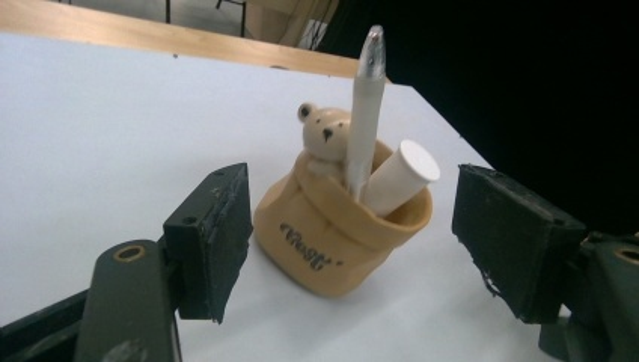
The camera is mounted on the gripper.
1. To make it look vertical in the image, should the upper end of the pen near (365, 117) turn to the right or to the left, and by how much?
Turn it left by 8°
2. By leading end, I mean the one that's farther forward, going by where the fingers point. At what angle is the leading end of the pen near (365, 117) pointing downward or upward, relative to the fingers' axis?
Down by 63°
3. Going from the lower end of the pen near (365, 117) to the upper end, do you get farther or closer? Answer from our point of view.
Closer
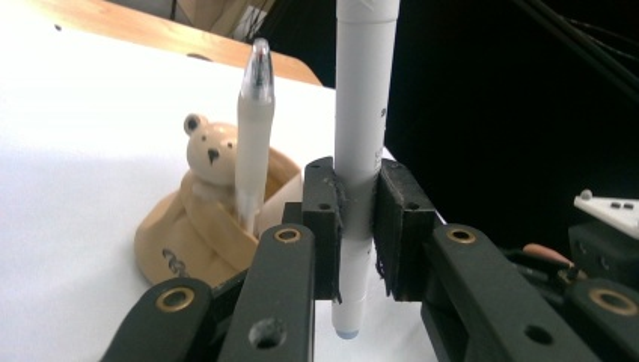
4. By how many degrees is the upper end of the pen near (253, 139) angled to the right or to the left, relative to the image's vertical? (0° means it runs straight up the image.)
Right by 3°
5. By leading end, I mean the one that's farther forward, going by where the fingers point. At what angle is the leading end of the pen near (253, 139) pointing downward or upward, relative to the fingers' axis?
Down by 62°
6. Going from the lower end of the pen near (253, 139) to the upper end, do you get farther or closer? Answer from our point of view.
Closer
